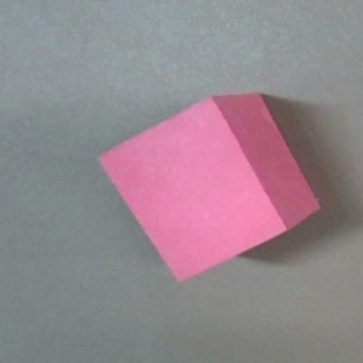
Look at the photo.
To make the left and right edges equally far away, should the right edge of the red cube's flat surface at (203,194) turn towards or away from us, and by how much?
Turn it 24° away from us
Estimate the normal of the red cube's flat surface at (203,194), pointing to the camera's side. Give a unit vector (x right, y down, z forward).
(-0.42, 0.16, -0.89)
